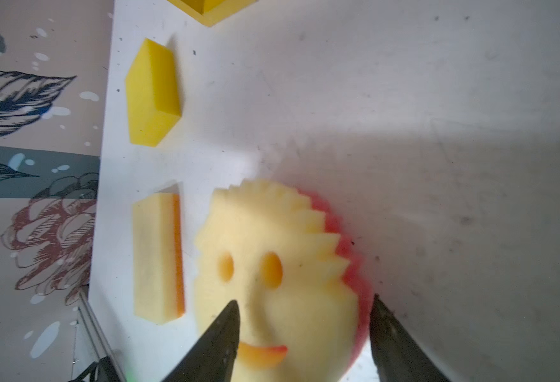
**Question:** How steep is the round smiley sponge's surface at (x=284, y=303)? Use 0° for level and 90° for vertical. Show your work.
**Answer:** Normal (right, down, forward): (-0.58, -0.13, -0.81)
Up: (-0.67, -0.03, -0.75)
Result: 9°.

